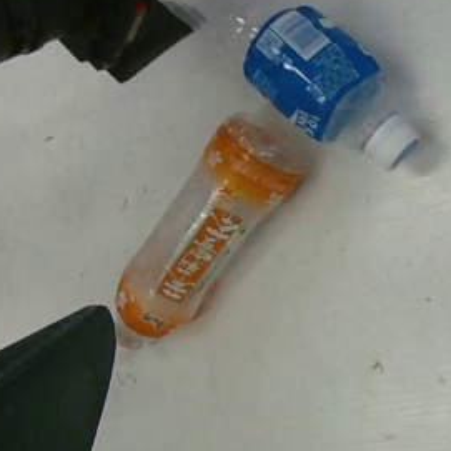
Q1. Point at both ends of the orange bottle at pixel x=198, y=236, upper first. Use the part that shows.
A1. x=272, y=131 and x=122, y=345

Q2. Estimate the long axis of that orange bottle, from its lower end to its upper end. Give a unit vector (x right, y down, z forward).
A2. [0.53, -0.74, -0.42]

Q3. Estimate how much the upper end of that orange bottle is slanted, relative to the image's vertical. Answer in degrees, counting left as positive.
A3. -35

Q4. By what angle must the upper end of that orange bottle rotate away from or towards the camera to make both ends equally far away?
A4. turn it 28 degrees away from the camera

